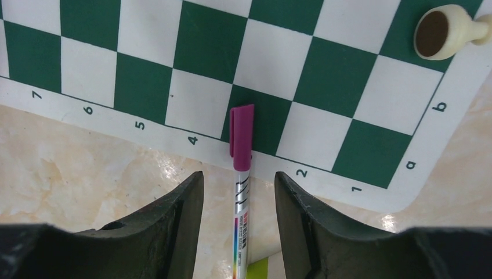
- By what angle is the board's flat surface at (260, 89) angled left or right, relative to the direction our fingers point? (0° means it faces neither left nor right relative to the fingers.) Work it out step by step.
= Normal (right, down, forward): [-0.12, 0.32, -0.94]
Fingers: [0.00, -0.76, 0.65]
Result: Left by 8°
